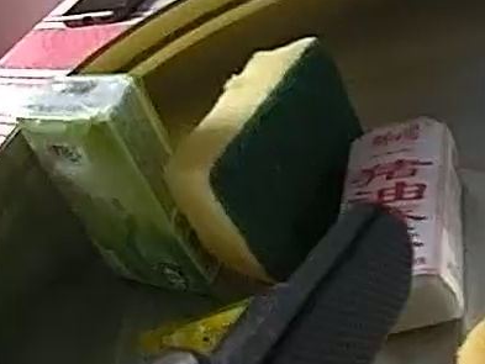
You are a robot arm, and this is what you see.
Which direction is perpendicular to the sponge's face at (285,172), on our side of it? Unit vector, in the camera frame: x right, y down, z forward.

x=0.61, y=0.08, z=-0.79

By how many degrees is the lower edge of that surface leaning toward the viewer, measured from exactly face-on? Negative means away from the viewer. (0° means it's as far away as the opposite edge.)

-5

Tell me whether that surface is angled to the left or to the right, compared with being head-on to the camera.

to the right

